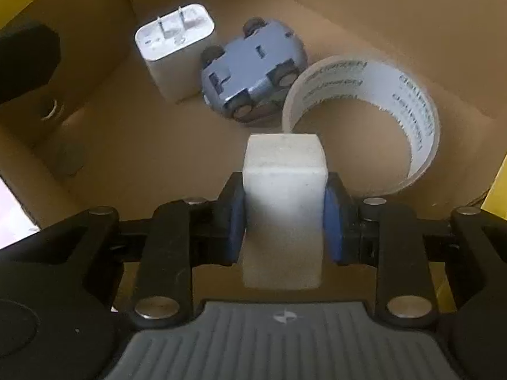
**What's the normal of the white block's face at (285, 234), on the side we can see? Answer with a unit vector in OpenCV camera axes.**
(-0.03, 0.54, -0.84)

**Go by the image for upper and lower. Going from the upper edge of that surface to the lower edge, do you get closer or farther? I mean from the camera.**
Farther.

